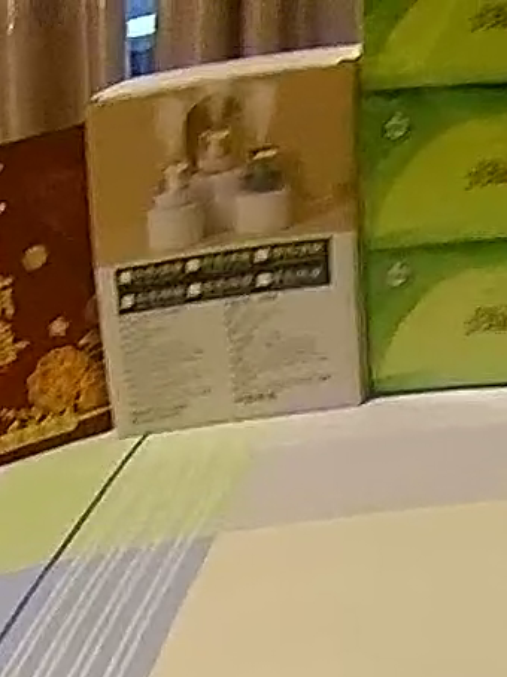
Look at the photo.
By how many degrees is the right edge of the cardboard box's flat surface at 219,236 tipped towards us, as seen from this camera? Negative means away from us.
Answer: 11
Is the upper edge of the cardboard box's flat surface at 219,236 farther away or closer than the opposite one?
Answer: Closer.
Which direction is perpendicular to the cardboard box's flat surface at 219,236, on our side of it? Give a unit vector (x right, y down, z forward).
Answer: (-0.16, 0.24, -0.96)
